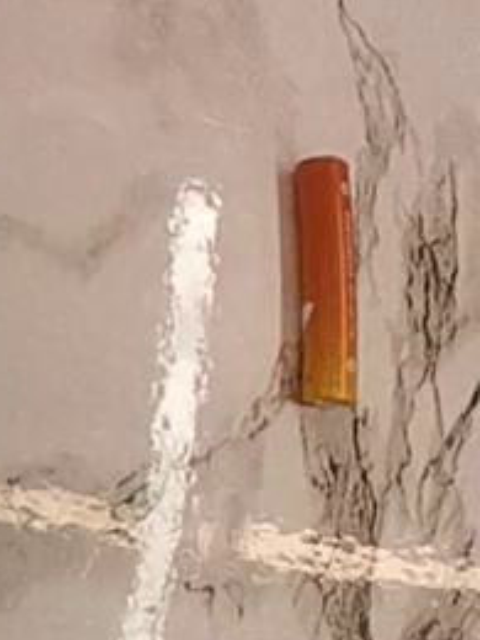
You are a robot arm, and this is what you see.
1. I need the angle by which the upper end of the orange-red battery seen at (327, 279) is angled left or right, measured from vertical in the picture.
left by 2°
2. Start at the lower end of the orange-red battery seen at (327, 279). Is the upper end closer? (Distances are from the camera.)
no
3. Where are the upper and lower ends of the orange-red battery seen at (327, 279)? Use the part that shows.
(319, 156) and (327, 403)
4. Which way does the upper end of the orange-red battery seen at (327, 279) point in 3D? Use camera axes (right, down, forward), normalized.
x=0.01, y=-0.98, z=0.18
